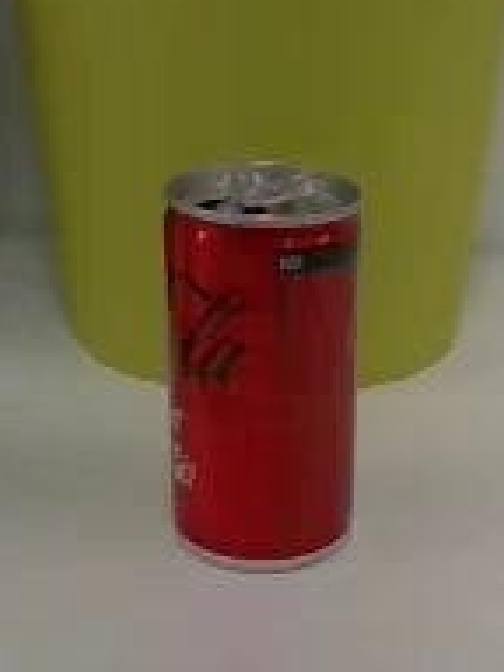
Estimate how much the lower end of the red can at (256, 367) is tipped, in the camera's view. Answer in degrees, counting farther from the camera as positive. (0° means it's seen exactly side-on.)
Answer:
26
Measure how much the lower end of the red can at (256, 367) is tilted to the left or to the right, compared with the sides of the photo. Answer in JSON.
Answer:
{"direction": "left", "degrees": 1}
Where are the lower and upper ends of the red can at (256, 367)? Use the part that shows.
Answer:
(251, 567) and (262, 163)
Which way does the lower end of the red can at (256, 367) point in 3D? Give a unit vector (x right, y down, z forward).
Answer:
[-0.03, 0.91, 0.41]
